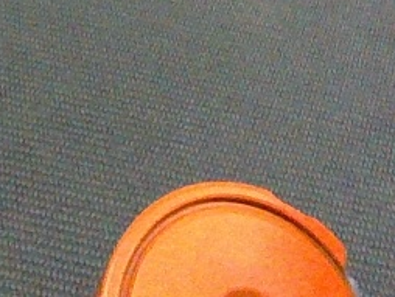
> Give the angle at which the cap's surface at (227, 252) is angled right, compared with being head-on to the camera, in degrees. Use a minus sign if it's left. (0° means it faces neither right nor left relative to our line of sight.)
18
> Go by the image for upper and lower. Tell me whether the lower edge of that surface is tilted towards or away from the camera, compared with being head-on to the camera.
towards the camera
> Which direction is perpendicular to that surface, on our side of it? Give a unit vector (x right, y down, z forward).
[0.26, -0.46, -0.85]
